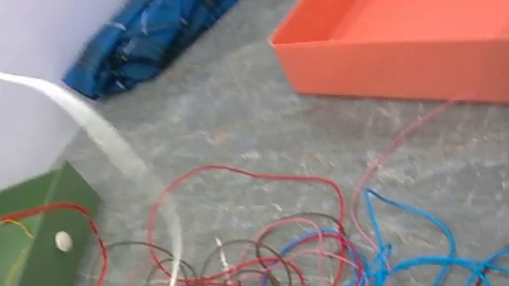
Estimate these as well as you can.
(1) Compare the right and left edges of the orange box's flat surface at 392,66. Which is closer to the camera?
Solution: right
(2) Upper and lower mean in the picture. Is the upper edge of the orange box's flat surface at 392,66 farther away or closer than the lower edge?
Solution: closer
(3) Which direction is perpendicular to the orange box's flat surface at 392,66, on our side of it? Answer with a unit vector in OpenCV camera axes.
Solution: (-0.52, 0.74, -0.43)
